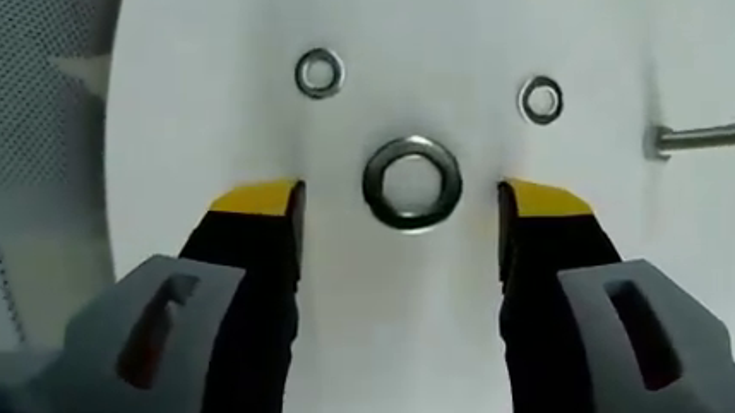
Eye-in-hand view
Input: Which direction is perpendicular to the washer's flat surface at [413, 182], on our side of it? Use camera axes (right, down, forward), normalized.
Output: [-0.08, 0.19, -0.98]
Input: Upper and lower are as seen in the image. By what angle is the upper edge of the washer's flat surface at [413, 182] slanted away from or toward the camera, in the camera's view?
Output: 7 degrees toward the camera
